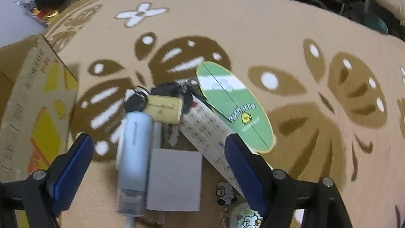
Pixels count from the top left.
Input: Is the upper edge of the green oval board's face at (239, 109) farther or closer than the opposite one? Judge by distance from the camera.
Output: farther
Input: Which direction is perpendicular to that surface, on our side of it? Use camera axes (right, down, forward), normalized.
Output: x=0.00, y=-0.43, z=-0.90
